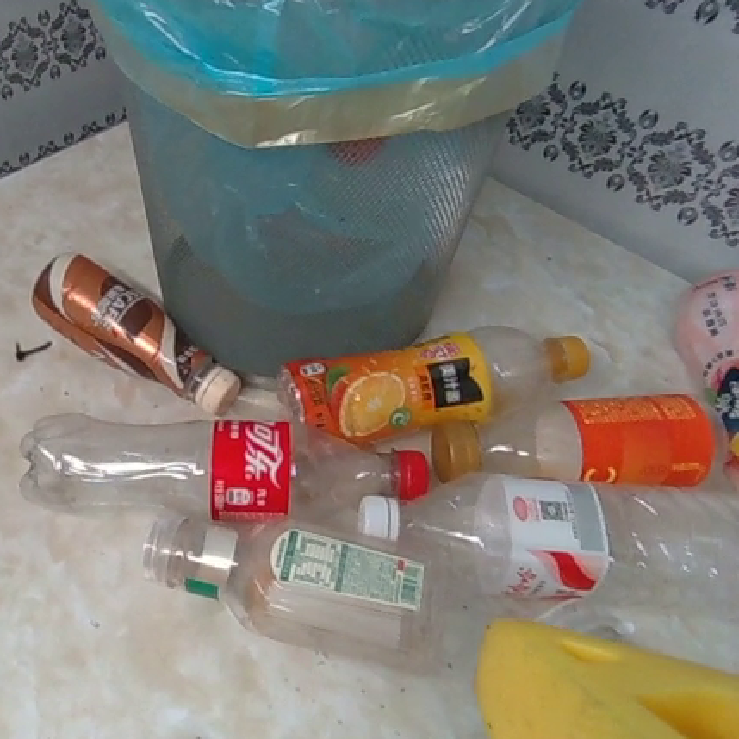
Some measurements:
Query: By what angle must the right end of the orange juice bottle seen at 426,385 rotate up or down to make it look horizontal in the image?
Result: turn it down by 11 deg
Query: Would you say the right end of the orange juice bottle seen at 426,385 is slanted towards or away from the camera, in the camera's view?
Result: away
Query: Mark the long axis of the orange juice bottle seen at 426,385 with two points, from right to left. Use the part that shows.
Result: 589,355 and 283,412
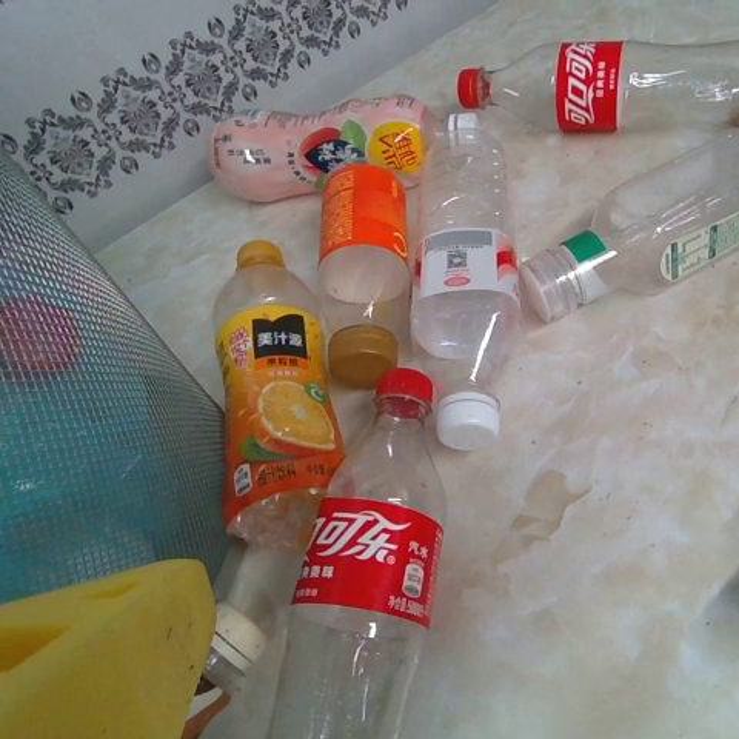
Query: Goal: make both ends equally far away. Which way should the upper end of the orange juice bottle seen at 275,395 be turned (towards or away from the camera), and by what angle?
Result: turn it towards the camera by 40 deg
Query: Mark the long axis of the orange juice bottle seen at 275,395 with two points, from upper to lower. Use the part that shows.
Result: 262,240 and 289,550
